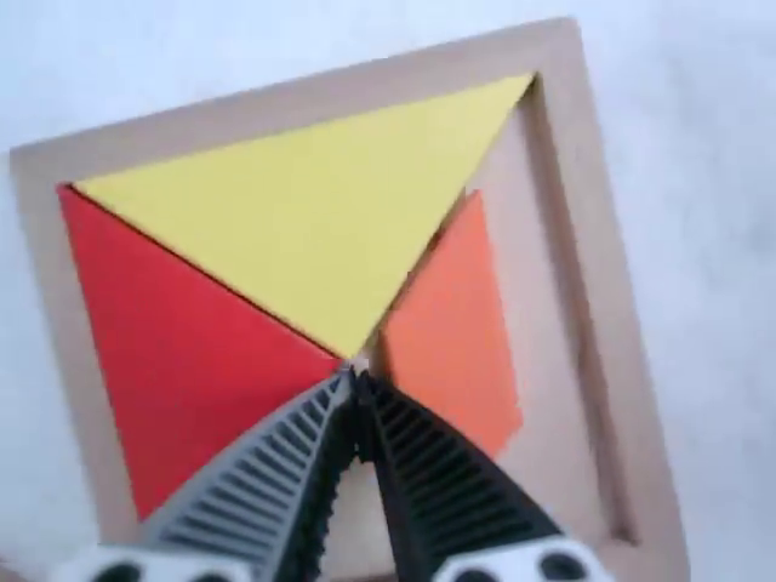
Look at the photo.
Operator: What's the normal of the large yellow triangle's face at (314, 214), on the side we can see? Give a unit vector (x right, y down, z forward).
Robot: x=-0.03, y=0.01, z=-1.00
